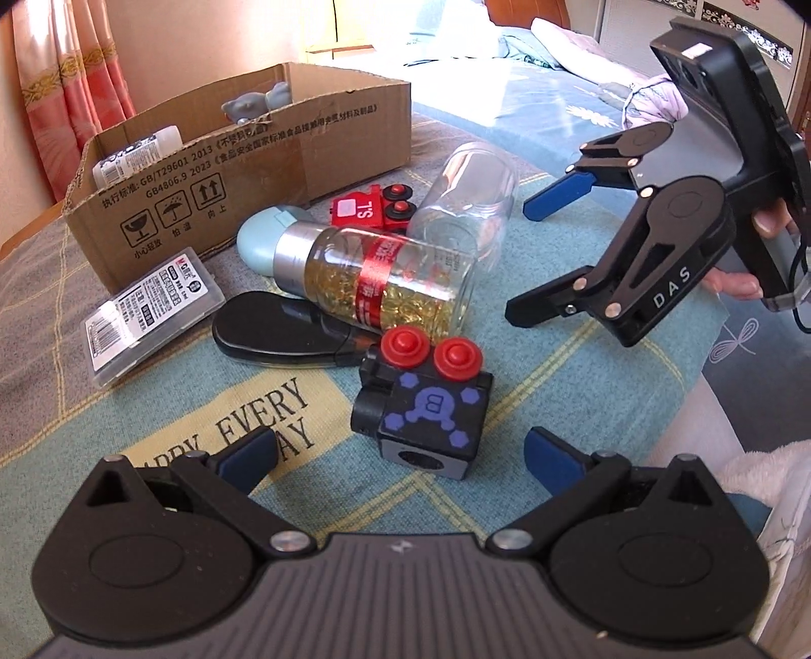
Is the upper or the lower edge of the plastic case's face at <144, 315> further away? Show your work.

Normal (right, down, forward): (0.03, -0.60, -0.80)
Result: upper

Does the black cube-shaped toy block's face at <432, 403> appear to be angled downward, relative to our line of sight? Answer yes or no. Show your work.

Normal (right, down, forward): (-0.01, -0.61, -0.79)
Result: no

